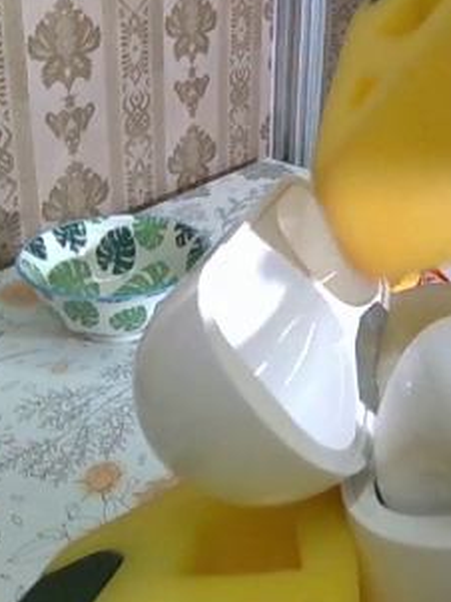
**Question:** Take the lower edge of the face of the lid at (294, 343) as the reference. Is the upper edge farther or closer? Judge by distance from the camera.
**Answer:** Farther

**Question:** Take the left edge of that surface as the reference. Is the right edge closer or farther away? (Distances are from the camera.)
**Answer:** Farther away

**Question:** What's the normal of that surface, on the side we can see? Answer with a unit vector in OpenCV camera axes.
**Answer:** (0.66, -0.61, -0.44)

